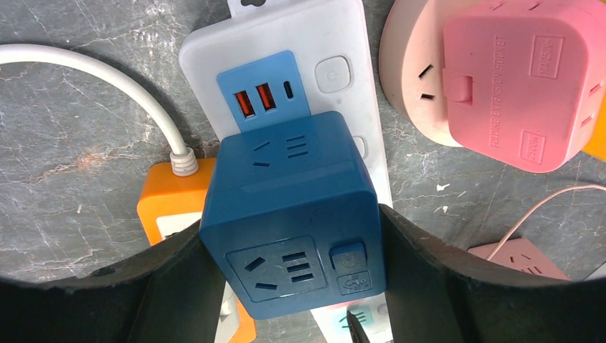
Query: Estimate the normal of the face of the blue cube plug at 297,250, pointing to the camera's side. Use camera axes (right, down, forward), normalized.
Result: (0.09, 0.52, -0.85)
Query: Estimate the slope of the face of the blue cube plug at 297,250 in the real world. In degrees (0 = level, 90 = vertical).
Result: 6 deg
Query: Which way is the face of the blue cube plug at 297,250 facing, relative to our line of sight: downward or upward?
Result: down
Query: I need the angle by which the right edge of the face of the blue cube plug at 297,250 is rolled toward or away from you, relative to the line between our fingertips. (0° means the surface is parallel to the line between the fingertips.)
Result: 6 deg away
